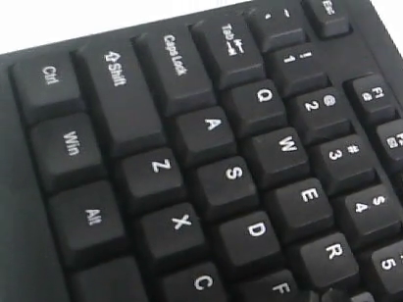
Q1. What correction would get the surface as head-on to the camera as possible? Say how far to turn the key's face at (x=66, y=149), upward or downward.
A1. turn it downward by 29 degrees

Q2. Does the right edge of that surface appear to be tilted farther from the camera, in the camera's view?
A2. no

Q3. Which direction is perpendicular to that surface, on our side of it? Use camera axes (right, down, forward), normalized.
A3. (-0.13, -0.47, -0.87)

